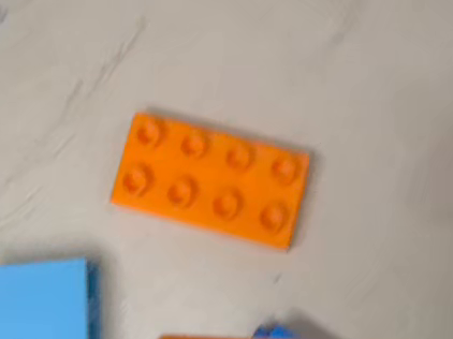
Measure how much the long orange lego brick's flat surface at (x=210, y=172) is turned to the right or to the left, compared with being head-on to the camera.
8 deg left
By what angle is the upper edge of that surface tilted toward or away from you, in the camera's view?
13 deg away
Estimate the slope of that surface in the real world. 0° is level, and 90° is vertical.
1 deg
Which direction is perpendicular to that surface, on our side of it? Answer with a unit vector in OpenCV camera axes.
x=-0.12, y=-0.22, z=-0.97
